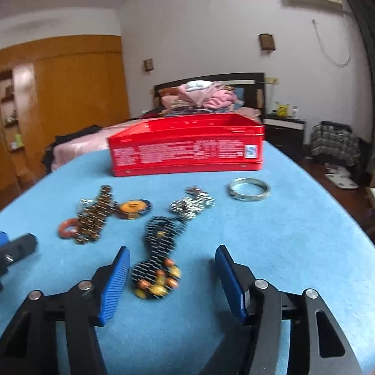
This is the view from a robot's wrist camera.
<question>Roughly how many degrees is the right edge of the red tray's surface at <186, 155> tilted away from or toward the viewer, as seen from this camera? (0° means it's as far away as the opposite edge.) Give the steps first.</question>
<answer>Normal (right, down, forward): (-0.08, 0.44, -0.89)
Result: 5° toward</answer>
